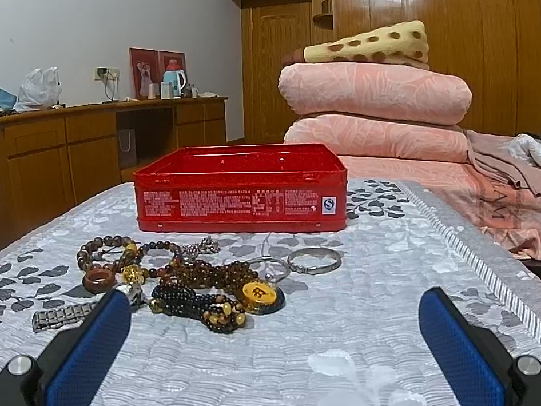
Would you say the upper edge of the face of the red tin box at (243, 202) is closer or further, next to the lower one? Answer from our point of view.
closer
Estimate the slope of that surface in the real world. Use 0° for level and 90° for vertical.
90°
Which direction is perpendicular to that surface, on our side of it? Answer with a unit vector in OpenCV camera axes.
[-0.03, 0.28, -0.96]
